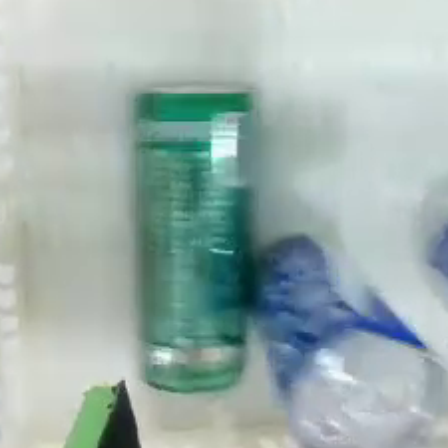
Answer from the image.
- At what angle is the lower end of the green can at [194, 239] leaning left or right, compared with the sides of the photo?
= 0°
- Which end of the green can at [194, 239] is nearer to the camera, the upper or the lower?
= upper
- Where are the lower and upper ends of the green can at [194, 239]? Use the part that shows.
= [194, 390] and [196, 88]
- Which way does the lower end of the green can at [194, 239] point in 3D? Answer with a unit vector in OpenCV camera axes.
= [-0.02, 0.98, 0.19]
